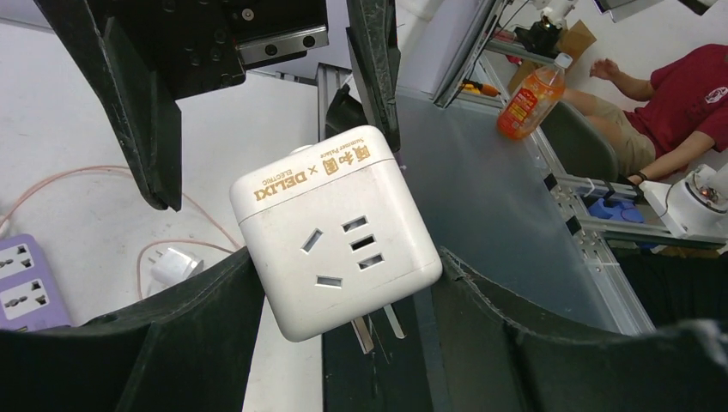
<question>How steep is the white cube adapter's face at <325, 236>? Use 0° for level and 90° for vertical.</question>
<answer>37°</answer>
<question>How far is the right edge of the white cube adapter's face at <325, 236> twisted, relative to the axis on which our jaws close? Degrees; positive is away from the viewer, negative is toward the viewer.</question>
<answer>-1</answer>
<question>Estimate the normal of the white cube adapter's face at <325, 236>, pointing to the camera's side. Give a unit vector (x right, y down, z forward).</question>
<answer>[-0.02, -0.13, -0.99]</answer>
